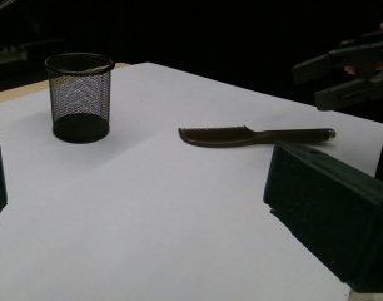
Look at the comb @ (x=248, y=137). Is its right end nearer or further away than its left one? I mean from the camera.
further away
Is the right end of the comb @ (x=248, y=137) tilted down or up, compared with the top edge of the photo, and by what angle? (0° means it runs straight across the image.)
1° up
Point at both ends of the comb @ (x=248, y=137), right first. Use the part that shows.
(x=335, y=135) and (x=178, y=137)
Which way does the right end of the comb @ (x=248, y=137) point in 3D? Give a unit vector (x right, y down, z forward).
[0.96, -0.01, 0.28]
